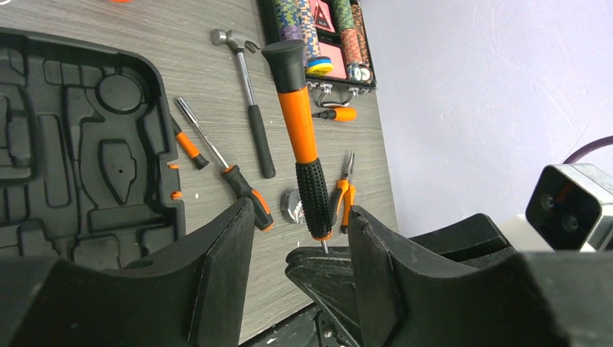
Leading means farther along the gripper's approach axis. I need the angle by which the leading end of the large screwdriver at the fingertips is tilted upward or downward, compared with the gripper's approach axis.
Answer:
73° up.
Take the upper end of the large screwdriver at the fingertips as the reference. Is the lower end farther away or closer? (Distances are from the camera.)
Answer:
Farther away.
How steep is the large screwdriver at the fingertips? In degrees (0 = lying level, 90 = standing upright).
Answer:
20°.
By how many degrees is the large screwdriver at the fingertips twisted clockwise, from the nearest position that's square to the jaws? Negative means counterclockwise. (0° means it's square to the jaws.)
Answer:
-10
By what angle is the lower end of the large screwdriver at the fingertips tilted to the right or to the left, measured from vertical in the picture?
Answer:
11° right.
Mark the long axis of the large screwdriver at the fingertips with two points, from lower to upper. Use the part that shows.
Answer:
(325, 253) and (283, 41)
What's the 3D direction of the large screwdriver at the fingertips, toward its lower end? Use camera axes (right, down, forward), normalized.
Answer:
x=0.17, y=0.83, z=0.53
